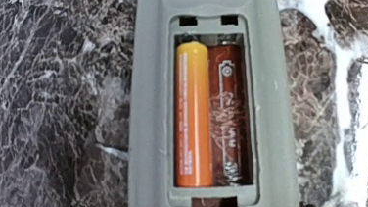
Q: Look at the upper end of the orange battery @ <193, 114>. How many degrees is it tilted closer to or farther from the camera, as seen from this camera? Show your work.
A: Ends: upper <191, 41>; lower <195, 187>
Axis, lower to upper (right, down, forward): [-0.01, -0.95, 0.30]
Result: farther by 16°
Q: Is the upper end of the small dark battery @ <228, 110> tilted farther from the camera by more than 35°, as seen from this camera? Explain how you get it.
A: Ends: upper <224, 36>; lower <230, 185>
Axis, lower to upper (right, down, forward): [0.01, -0.94, 0.34]
Result: no
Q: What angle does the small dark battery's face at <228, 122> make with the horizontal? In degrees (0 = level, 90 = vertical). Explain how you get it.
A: Normal (right, down, forward): [-0.08, -0.34, -0.94]
Up: [-0.14, -0.26, -0.95]
Result: 6°
